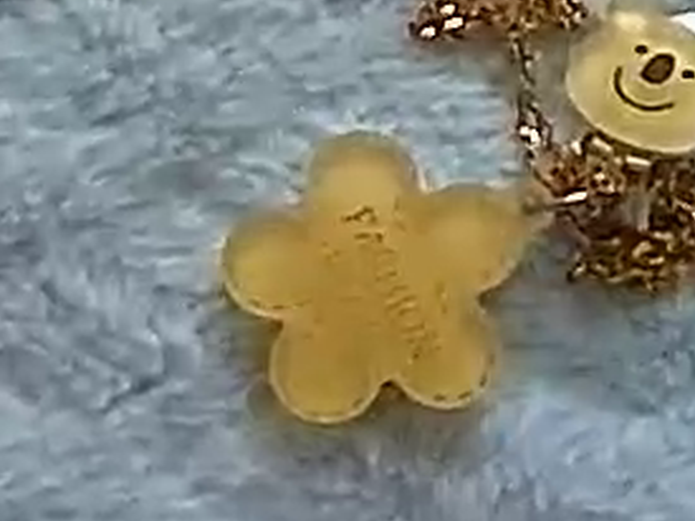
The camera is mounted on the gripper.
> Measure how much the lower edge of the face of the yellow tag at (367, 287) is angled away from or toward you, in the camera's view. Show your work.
Normal (right, down, forward): (-0.09, -0.15, -0.98)
Result: 7° toward
